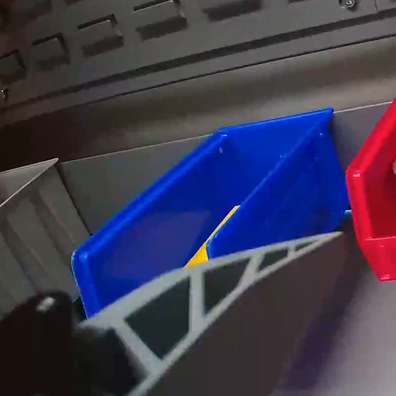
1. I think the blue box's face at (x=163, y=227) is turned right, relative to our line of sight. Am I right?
yep
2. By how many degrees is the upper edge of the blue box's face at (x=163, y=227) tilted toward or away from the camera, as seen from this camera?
away by 1°
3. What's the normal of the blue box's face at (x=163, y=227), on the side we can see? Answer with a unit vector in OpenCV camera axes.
[0.77, -0.04, -0.64]
